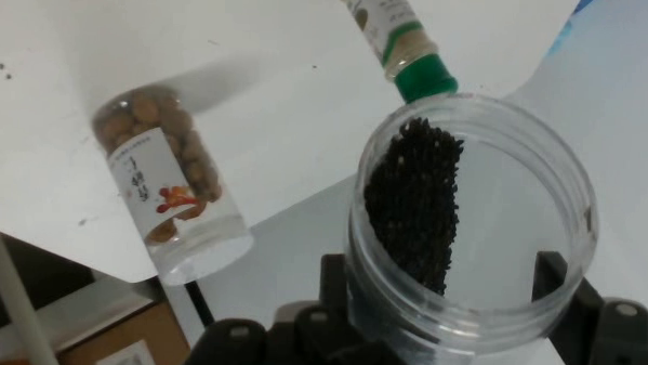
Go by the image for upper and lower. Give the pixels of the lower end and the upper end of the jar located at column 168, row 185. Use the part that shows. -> column 208, row 274 and column 126, row 92
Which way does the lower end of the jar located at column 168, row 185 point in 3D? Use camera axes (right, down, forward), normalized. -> x=0.43, y=0.86, z=-0.26
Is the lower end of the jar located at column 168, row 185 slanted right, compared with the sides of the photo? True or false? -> True
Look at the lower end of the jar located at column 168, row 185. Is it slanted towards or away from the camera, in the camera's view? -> Towards the camera
